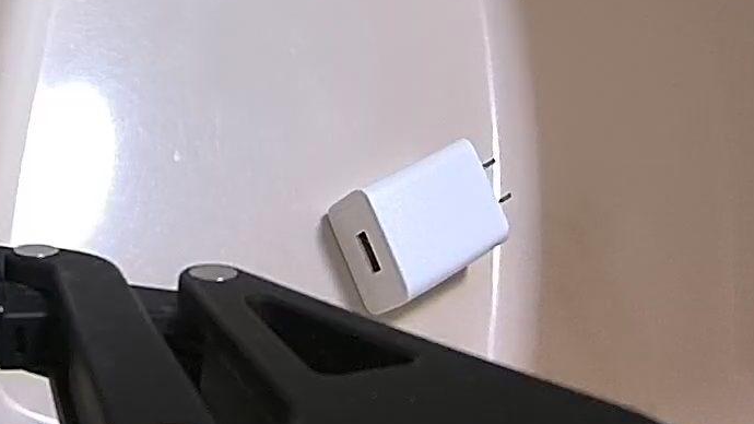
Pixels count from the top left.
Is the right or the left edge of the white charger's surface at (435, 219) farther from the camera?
The right edge.
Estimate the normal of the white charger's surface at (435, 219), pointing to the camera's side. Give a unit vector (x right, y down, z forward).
x=0.52, y=-0.23, z=-0.82
